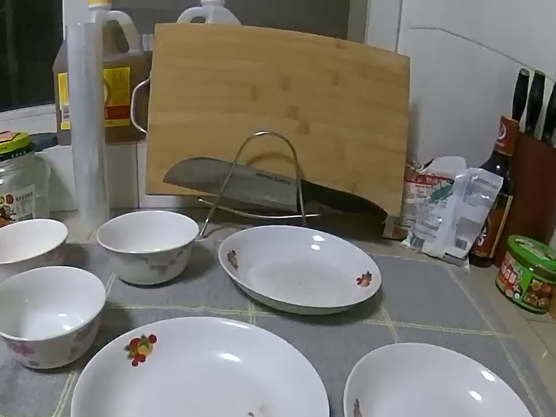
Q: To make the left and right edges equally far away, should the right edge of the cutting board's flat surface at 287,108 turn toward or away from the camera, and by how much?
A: Turn it 10° toward the camera
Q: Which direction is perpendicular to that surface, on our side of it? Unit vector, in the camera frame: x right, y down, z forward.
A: x=0.15, y=0.07, z=-0.99
